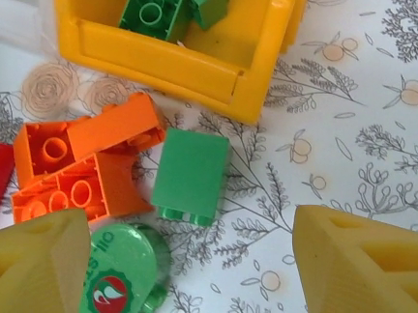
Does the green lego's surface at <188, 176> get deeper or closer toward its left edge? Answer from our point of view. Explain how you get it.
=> Normal (right, down, forward): [-0.12, -0.17, -0.98]
Result: deeper
